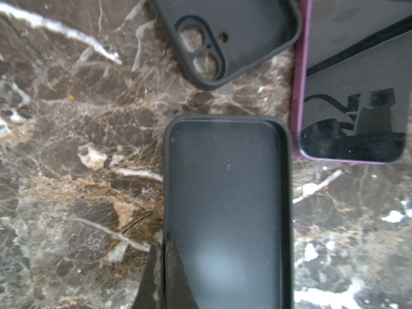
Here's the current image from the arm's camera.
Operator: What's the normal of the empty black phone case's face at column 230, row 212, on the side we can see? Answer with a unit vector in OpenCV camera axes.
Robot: x=0.33, y=0.01, z=-0.94
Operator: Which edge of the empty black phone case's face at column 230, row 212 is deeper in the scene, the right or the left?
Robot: Right
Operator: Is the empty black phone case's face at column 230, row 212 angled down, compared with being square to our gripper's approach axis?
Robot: No
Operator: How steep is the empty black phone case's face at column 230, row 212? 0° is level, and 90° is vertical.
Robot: 2 degrees
